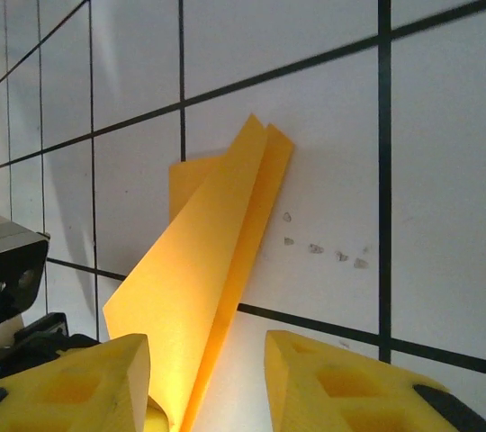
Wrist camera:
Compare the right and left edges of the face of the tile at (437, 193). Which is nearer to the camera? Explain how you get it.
Normal (right, down, forward): x=-0.63, y=0.03, z=-0.78
Result: right

